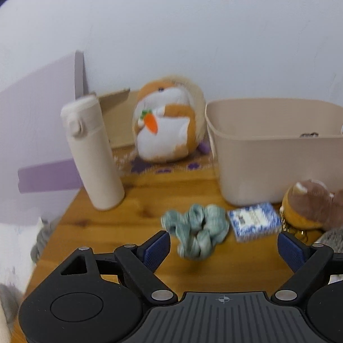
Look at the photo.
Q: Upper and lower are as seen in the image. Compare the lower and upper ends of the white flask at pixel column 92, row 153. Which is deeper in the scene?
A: lower
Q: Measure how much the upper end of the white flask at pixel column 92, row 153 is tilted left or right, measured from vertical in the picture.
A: 17 deg left
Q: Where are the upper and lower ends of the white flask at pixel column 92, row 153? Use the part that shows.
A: column 78, row 98 and column 112, row 207
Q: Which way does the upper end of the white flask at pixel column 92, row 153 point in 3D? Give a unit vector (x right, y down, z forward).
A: x=-0.12, y=-0.82, z=-0.56
